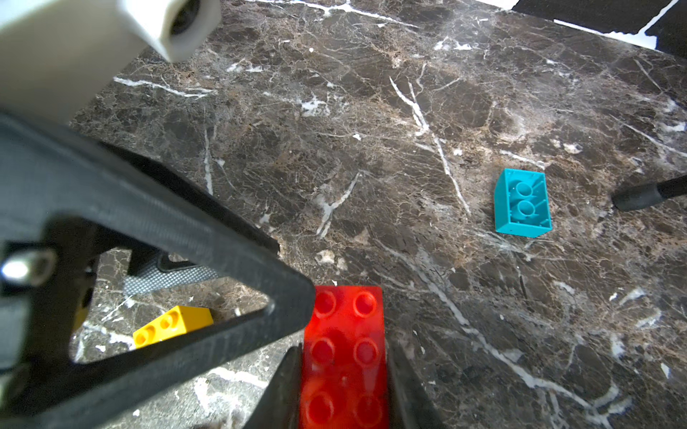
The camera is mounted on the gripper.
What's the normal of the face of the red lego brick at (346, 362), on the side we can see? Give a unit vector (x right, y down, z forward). (0.04, -0.56, -0.83)
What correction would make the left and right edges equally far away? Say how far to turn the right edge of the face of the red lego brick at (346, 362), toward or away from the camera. Turn it 3° toward the camera
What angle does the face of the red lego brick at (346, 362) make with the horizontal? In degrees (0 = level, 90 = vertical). 12°
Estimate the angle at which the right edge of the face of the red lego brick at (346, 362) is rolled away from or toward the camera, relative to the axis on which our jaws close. 2° away from the camera
